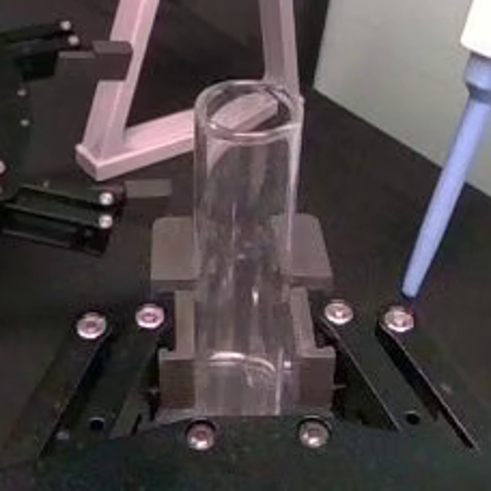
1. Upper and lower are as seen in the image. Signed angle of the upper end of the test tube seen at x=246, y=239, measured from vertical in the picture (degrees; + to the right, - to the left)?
0
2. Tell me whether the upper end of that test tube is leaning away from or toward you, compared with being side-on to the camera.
Toward
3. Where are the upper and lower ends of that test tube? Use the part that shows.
x=246, y=80 and x=247, y=416
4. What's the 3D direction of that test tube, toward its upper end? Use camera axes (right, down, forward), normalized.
[0.01, -0.84, -0.54]
